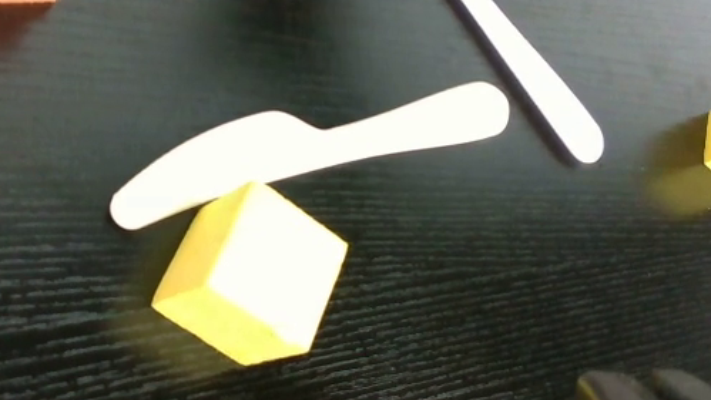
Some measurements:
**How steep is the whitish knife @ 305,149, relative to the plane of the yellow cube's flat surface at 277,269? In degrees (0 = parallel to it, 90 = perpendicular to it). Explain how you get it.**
Ends: right 508,106; left 104,190
Axis, left to right (right, down, forward): [0.73, -0.20, 0.66]
Other normal: [0.59, -0.29, -0.75]
Result: 0°

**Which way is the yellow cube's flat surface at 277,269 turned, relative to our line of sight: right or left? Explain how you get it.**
Normal (right, down, forward): [0.59, -0.29, -0.75]
Result: Right

